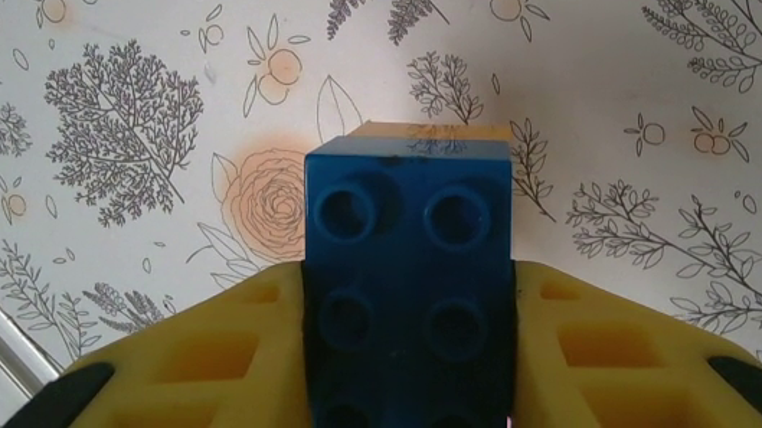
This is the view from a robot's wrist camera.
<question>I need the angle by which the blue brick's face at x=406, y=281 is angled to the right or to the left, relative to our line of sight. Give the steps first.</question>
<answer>Normal (right, down, forward): [-0.12, 0.19, -0.97]
Result: To the left by 5°</answer>
